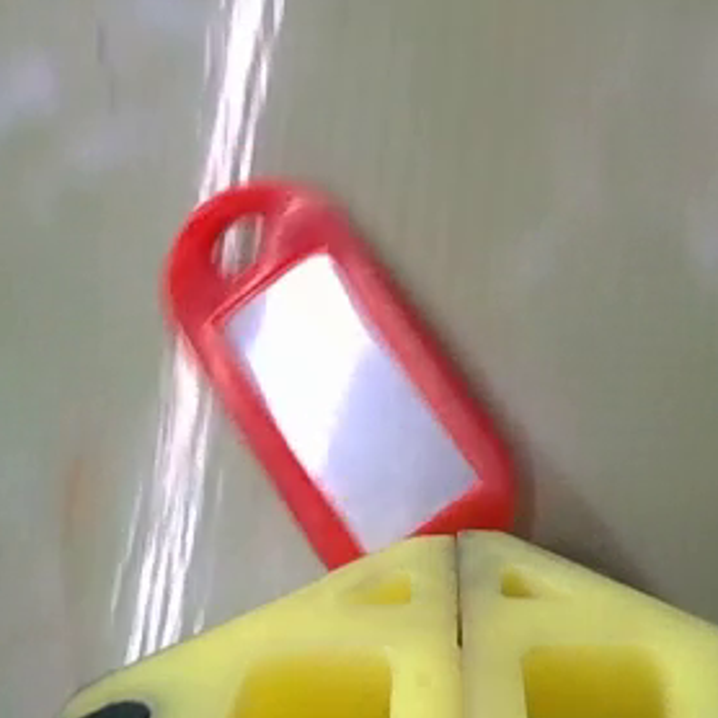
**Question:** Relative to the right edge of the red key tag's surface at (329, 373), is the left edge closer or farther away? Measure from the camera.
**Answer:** Farther away.

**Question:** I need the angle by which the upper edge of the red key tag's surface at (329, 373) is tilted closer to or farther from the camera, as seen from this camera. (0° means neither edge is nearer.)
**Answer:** Closer by 4°.

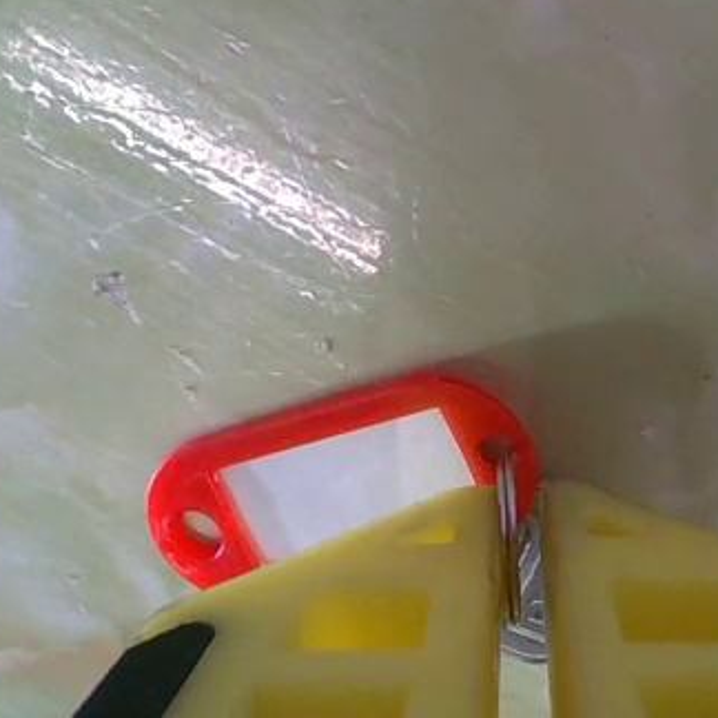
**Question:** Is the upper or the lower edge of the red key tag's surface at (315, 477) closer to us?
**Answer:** Upper.

